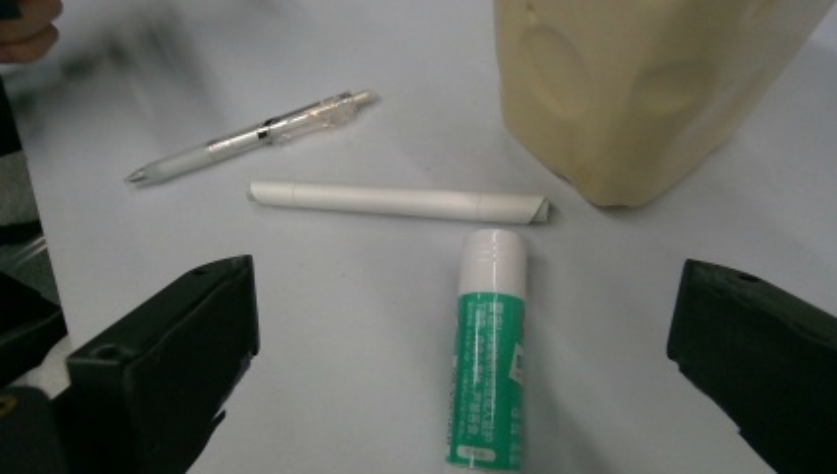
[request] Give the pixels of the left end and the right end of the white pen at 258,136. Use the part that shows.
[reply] 126,182 and 375,97
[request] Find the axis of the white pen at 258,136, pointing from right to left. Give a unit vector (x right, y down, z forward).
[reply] (-0.95, 0.29, 0.10)
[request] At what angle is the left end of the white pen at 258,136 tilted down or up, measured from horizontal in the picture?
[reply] 19 degrees down
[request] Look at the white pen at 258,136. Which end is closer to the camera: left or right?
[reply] Right
